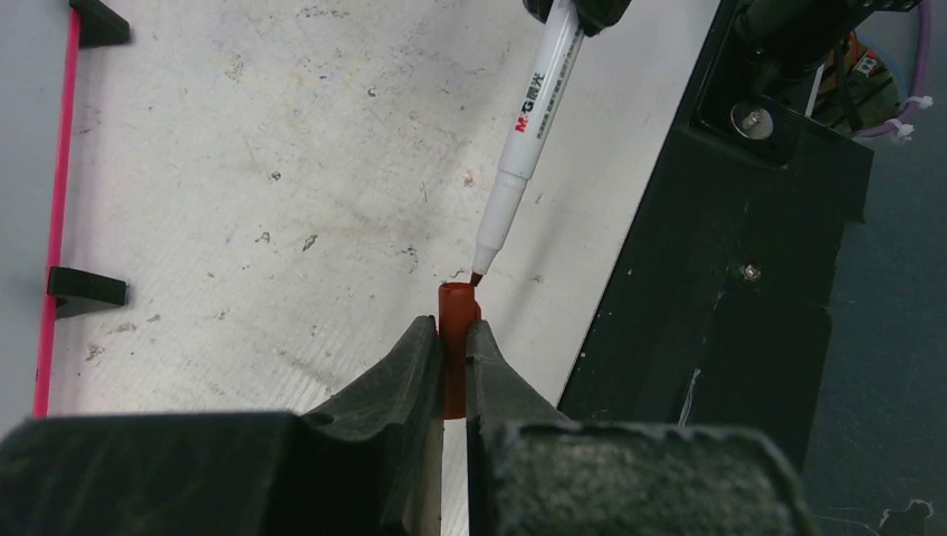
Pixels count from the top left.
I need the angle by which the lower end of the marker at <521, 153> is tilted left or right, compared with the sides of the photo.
left by 20 degrees
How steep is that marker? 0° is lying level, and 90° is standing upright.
38 degrees
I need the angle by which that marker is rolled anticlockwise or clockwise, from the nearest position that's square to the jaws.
clockwise by 21 degrees
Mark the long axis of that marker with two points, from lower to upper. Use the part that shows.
<473, 284> and <577, 2>
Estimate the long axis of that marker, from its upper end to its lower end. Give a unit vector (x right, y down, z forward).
[-0.32, 0.89, 0.31]
